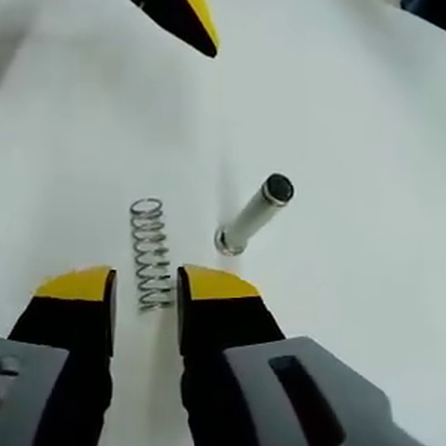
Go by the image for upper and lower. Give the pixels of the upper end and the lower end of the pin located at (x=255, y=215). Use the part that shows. (x=288, y=178) and (x=219, y=250)
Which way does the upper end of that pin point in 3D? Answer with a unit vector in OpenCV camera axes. [0.27, -0.34, -0.90]
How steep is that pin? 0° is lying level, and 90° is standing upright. 87°
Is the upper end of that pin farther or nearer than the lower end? nearer
